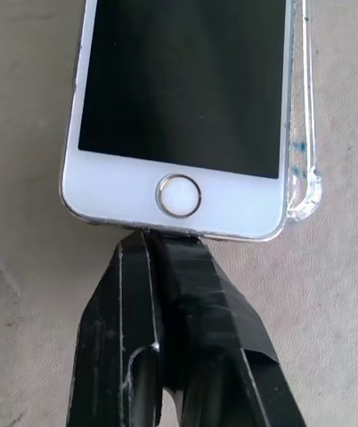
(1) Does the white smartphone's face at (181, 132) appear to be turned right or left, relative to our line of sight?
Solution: right
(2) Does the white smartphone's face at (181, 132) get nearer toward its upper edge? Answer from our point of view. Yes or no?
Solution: no
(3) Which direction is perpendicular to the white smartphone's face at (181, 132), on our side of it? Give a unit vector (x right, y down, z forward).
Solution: x=0.25, y=-0.07, z=-0.97
